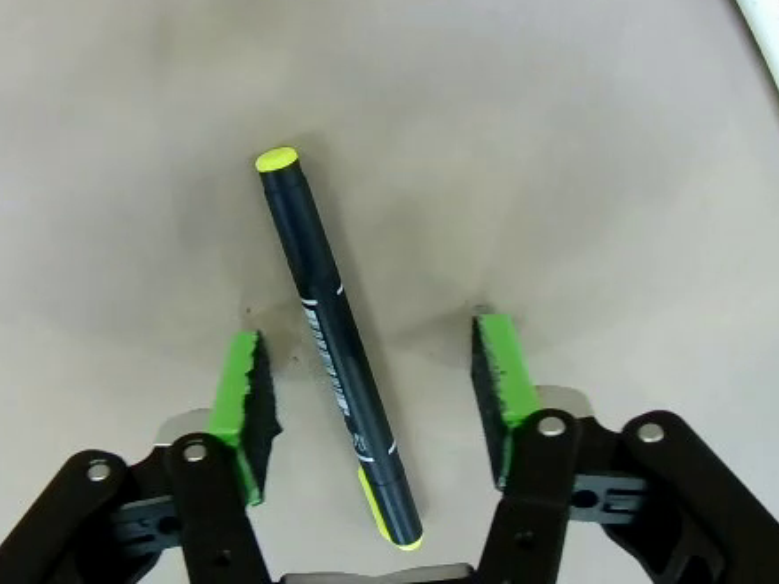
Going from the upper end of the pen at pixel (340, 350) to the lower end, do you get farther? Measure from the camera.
Yes.
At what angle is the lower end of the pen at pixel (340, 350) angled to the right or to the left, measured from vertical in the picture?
19 degrees to the right.
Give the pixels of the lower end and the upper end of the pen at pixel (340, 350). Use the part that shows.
(412, 549) and (272, 149)
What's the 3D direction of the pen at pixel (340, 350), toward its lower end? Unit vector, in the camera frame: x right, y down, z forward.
(0.24, 0.83, 0.49)
